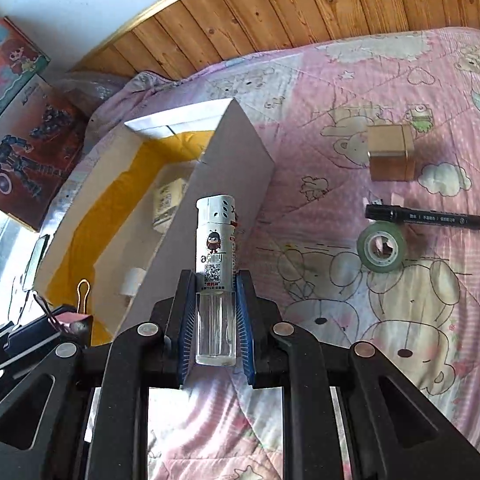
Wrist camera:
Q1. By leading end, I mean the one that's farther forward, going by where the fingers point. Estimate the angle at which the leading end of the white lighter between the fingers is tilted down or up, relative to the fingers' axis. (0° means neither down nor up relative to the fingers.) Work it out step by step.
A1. Ends: upper [215, 195]; lower [216, 365]
Axis, lower to upper (right, down, forward): x=-0.03, y=-0.98, z=0.17
Fingers: x=-0.09, y=-0.37, z=0.93
Result: up by 58 degrees

